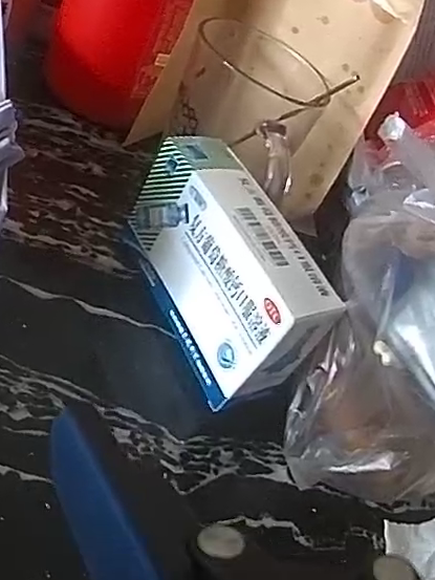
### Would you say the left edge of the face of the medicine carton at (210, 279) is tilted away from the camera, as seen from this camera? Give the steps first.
Normal (right, down, forward): x=-0.72, y=0.09, z=-0.69
Result: Yep

